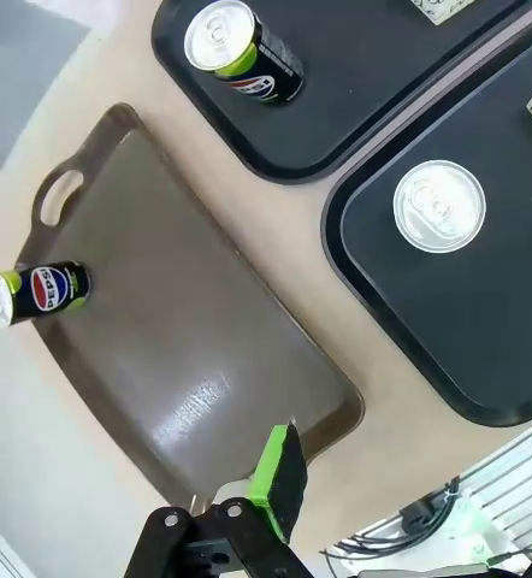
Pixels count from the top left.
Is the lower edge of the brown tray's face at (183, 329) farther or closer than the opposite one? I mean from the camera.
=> Farther
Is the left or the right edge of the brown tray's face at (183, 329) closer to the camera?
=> The right edge
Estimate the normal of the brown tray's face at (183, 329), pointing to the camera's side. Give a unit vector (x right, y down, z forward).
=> x=-0.27, y=0.18, z=-0.94
